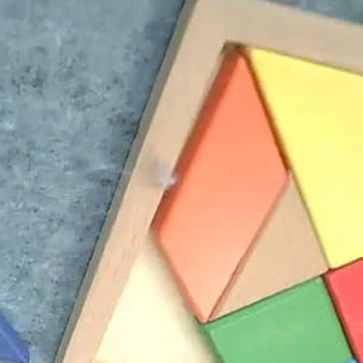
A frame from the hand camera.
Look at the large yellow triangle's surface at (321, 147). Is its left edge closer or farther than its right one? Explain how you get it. Normal (right, down, forward): x=0.27, y=0.33, z=-0.91
Result: closer
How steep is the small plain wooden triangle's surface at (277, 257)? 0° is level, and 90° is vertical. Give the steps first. Normal (right, down, forward): x=0.27, y=0.34, z=-0.90
Up: x=0.28, y=0.35, z=-0.90
Result: 1 deg
